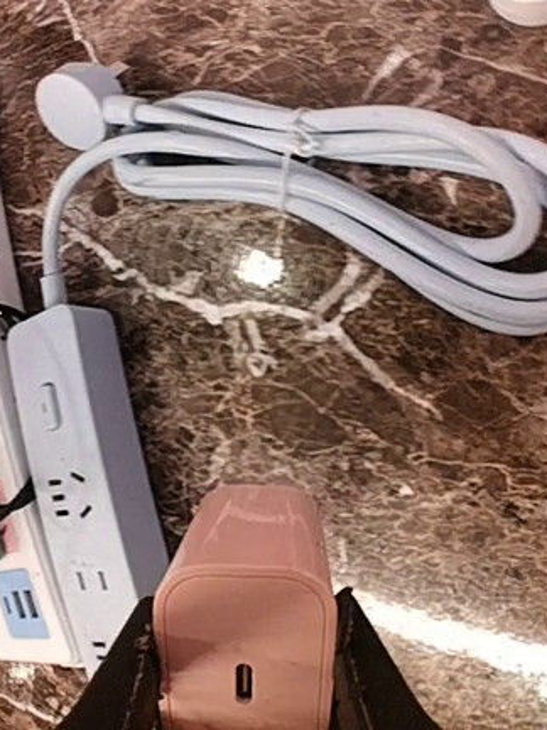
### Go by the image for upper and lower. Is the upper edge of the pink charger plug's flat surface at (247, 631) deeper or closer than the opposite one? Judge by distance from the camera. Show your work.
Normal (right, down, forward): [-0.06, 0.09, -0.99]
Result: closer

